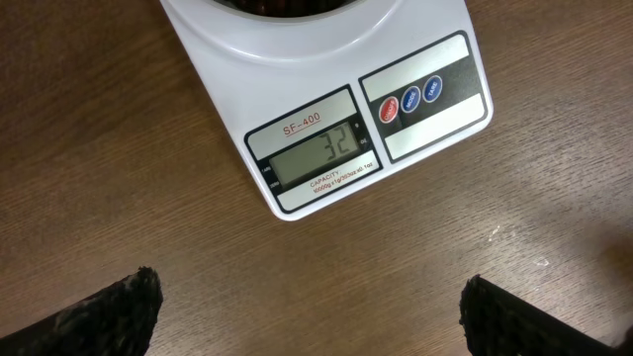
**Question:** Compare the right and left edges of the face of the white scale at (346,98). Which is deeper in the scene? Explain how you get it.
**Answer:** Normal (right, down, forward): (0.13, 0.27, -0.95)
Result: Right.

